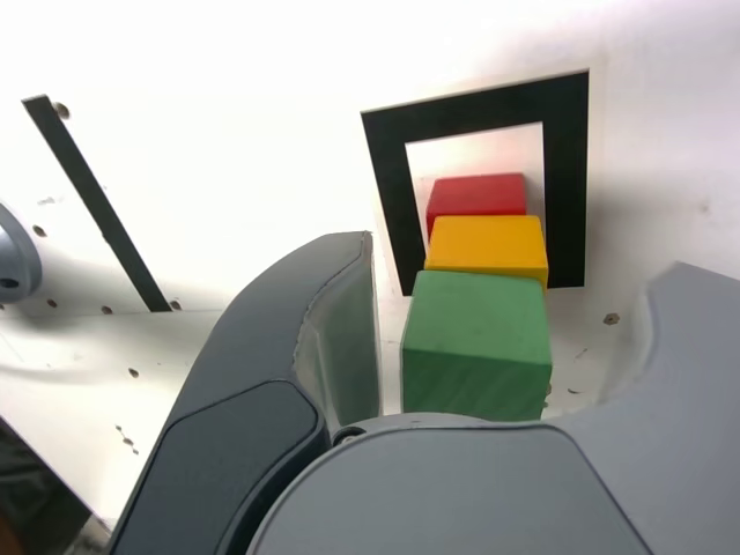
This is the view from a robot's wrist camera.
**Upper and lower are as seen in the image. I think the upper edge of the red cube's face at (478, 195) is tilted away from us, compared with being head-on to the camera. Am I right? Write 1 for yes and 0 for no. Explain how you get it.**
Normal (right, down, forward): [-0.16, -0.84, -0.52]
Result: 1

